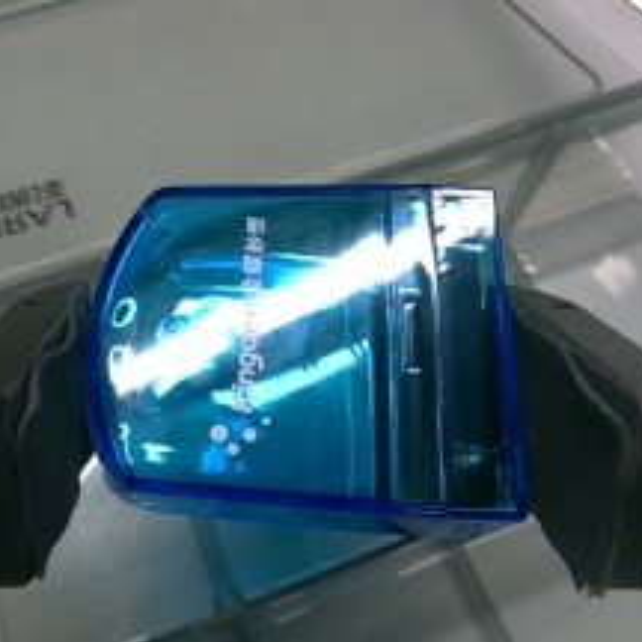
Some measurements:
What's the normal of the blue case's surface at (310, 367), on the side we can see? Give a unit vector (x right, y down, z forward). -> (0.03, -0.39, -0.92)
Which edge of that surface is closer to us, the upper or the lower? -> lower
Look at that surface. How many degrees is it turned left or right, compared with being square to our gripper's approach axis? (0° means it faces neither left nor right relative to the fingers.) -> 6 deg left
